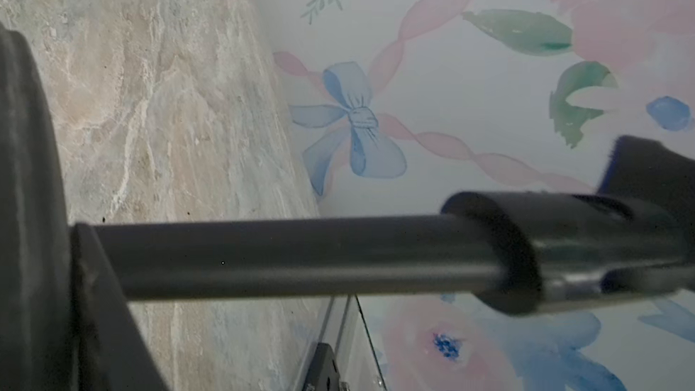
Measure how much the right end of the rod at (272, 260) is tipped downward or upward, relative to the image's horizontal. 2 degrees upward
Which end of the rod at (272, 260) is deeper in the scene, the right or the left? The right end
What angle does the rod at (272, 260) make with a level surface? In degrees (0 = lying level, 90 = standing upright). 48 degrees
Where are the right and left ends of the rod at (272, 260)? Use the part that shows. (500, 251) and (97, 268)
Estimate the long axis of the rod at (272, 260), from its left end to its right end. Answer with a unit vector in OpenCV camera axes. [0.83, -0.13, 0.54]
